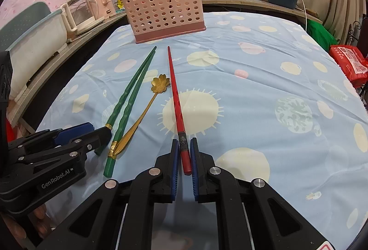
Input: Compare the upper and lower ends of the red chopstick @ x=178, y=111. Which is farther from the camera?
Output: the upper end
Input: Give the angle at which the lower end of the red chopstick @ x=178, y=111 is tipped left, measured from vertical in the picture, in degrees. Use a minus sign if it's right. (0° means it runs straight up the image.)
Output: -9
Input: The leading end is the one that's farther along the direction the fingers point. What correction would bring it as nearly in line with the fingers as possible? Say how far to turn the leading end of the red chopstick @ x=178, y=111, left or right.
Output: turn it 10 deg right
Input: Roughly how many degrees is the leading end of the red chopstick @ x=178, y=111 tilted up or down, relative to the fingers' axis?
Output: 33 deg up
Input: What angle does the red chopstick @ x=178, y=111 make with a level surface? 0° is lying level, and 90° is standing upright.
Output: 1 deg
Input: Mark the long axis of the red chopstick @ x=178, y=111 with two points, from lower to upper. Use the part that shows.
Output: x=189, y=175 and x=168, y=46
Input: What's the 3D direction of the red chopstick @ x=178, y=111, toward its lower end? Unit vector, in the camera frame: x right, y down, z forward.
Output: [0.15, 0.80, -0.58]
